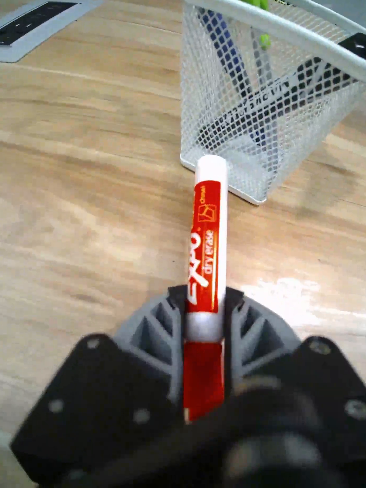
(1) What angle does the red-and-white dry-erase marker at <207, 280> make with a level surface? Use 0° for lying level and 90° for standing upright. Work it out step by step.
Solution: Ends: upper <212, 155>; lower <201, 421>
Axis, lower to upper (right, down, forward): [0.07, -0.95, 0.29]
Up: [0.15, -0.47, -0.87]
Result: 12 degrees
